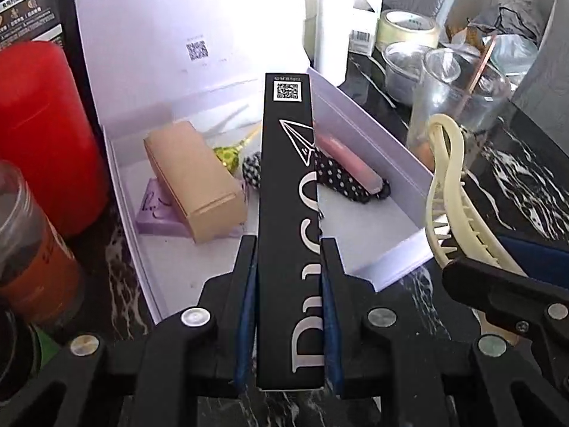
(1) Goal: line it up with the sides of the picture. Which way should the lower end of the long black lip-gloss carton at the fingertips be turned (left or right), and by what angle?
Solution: Turn it left by 1 degree
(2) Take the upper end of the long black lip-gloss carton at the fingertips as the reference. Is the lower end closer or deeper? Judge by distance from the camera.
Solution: Closer
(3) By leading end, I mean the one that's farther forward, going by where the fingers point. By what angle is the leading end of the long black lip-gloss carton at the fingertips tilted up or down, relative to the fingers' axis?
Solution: Up by 40 degrees
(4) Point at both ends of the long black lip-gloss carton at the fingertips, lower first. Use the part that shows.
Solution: column 289, row 390 and column 287, row 73
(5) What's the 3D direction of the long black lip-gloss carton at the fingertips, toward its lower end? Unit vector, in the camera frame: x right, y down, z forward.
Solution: [0.00, 0.91, -0.42]
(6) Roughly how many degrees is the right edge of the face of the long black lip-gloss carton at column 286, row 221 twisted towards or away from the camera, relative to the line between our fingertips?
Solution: 0 degrees
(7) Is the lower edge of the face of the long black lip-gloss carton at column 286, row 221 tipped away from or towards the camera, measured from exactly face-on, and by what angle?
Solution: Towards by 24 degrees
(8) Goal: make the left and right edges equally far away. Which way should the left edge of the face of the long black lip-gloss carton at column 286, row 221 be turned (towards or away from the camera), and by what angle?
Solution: Turn it away from the camera by 1 degree
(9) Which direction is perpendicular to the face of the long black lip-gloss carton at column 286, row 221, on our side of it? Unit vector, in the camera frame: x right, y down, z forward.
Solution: [0.01, -0.43, -0.90]
